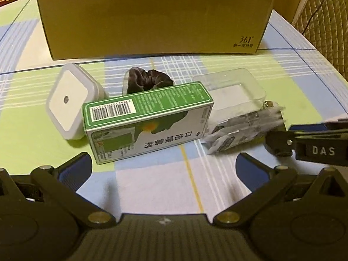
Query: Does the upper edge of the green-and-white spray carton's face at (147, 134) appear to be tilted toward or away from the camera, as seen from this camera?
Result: Toward.
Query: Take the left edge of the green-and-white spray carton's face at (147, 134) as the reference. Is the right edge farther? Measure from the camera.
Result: Yes.
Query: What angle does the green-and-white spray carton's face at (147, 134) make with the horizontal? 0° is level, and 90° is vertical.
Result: 85°.
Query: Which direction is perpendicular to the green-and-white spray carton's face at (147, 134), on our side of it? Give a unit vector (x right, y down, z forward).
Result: [0.38, 0.75, -0.55]
